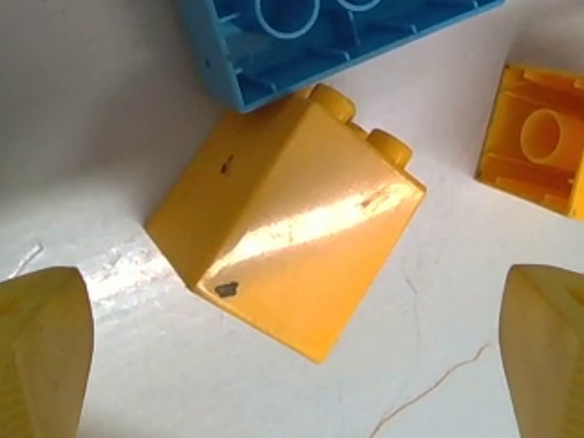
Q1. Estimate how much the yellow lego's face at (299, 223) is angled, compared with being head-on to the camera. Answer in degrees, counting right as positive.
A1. 27

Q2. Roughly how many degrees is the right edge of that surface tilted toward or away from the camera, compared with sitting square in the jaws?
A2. 25° away

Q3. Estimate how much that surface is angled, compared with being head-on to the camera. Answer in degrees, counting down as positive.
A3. 19

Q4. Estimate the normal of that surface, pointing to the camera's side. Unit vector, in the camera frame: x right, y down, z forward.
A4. (0.42, 0.29, -0.86)

